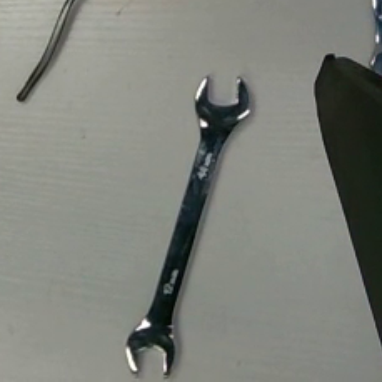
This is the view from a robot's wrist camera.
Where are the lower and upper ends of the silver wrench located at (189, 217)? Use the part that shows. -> (143, 377) and (230, 75)
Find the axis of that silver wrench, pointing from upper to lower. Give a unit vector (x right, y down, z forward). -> x=-0.30, y=0.95, z=0.04
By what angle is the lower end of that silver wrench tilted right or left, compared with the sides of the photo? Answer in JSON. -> {"direction": "left", "degrees": 16}
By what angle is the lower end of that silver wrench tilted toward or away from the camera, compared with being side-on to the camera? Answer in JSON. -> {"direction": "away", "degrees": 4}
